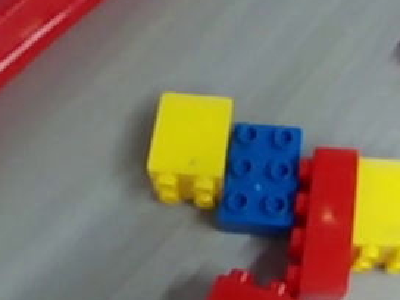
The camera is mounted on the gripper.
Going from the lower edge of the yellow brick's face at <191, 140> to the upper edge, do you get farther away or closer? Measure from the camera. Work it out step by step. Normal (right, down, forward): (-0.07, -0.41, -0.91)
Result: farther away
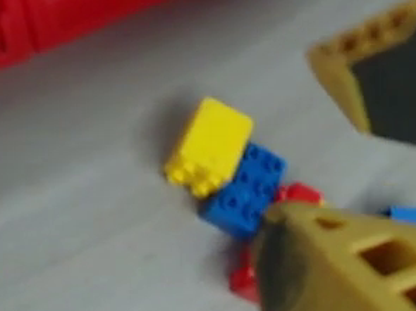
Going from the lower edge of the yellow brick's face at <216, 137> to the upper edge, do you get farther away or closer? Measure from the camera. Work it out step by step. Normal (right, down, forward): (0.35, -0.31, -0.88)
Result: farther away
